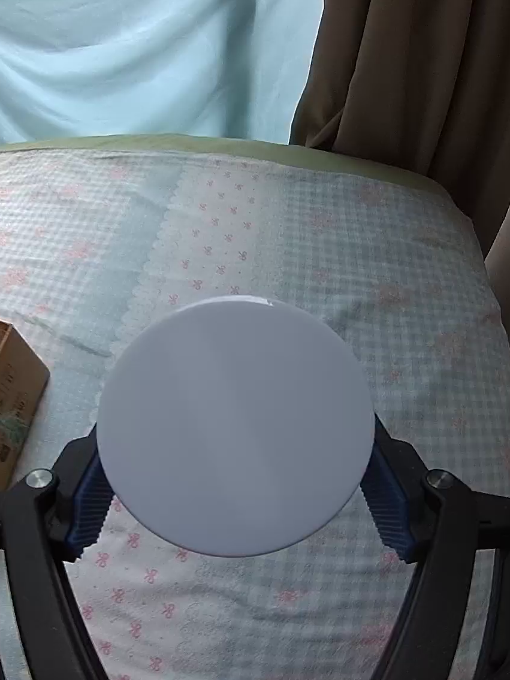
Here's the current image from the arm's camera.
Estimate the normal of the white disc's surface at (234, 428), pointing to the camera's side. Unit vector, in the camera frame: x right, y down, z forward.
[-0.01, -0.40, -0.92]
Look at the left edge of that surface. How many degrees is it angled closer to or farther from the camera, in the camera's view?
4° farther
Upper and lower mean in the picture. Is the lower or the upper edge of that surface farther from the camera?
upper
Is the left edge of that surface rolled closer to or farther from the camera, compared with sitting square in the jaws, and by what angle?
4° farther
